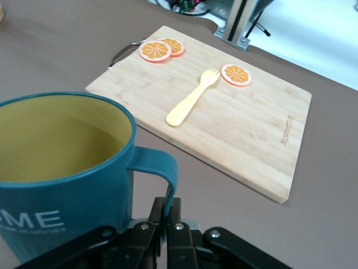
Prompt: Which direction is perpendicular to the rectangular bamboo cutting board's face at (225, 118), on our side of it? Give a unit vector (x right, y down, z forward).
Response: x=0.15, y=-0.55, z=-0.82

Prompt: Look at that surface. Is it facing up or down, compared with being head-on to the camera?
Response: up

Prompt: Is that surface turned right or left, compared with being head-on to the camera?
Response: right

